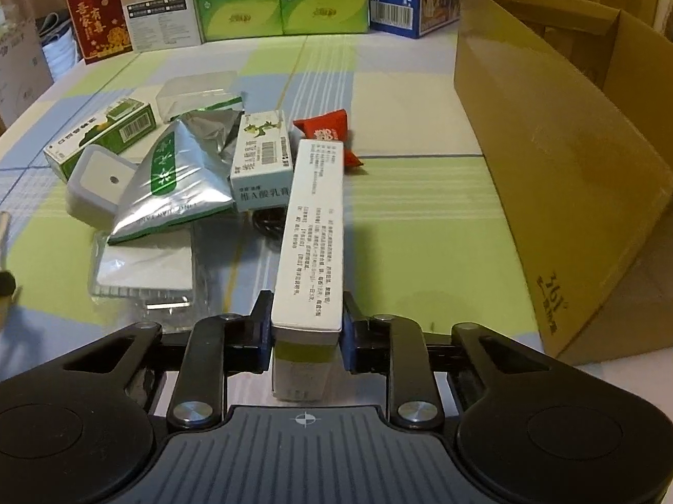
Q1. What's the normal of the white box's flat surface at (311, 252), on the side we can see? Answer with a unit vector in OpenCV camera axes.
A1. [0.09, -0.67, -0.74]

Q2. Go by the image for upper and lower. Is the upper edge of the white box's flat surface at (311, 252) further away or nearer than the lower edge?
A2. further away

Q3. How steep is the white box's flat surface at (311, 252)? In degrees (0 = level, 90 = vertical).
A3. 6°

